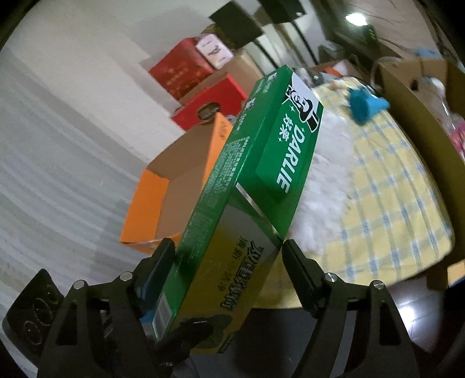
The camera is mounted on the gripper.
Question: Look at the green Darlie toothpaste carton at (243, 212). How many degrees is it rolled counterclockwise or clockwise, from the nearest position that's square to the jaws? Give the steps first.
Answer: Ends: upper (299, 70); lower (177, 349)
Axis, lower to upper (right, down, forward): (0.41, -0.89, 0.19)
Fingers: (-0.03, -0.23, 0.97)
Result: Clockwise by 26 deg.

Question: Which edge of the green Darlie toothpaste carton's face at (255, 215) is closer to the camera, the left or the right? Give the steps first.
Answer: Normal (right, down, forward): (0.49, 0.04, -0.87)
Result: Left.

